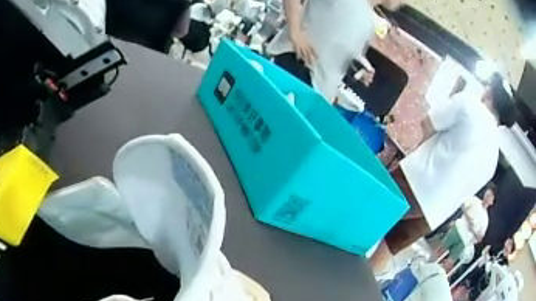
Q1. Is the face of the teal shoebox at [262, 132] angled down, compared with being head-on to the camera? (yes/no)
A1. No

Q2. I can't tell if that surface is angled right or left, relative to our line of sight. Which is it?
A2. Left

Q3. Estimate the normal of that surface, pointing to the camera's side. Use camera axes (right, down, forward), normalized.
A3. x=-0.72, y=-0.30, z=-0.63

